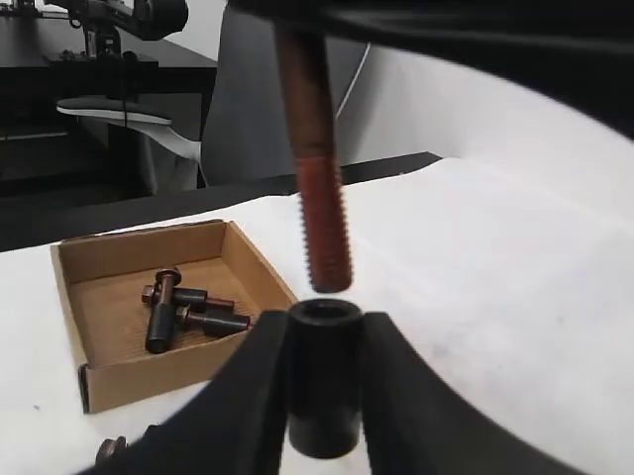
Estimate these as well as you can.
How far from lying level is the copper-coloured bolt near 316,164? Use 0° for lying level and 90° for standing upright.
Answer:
67°
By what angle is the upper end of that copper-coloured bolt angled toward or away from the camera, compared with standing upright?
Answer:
17° away from the camera
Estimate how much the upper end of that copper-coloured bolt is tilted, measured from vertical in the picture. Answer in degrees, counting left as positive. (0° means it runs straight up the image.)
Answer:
8
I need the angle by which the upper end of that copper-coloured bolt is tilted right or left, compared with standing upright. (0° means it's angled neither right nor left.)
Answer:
16° left
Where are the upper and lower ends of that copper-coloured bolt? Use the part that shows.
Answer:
298,27 and 333,293
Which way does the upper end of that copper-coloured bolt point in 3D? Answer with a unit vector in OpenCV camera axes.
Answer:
x=-0.13, y=-0.97, z=-0.19
